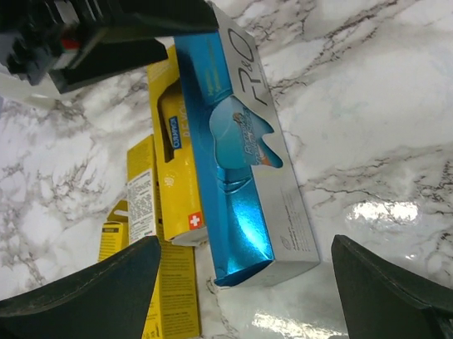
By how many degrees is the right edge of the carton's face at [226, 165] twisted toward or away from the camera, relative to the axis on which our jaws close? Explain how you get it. Normal (right, down, forward): (-0.57, -0.28, -0.77)
Line between the fingertips: (1.00, -0.02, -0.09)
Result: Toward the camera by 30 degrees.
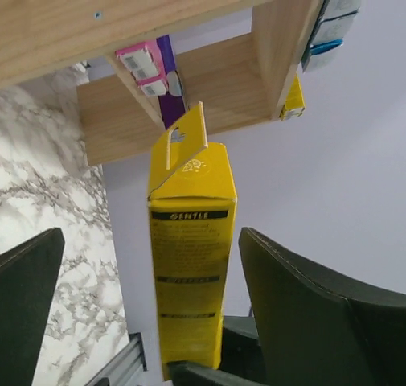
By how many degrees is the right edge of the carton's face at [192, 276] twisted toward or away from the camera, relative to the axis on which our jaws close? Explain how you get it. Normal (right, down, forward): (0.08, 0.61, -0.79)
Line between the fingertips: (0.99, 0.00, 0.12)
Result: Toward the camera by 1 degree.
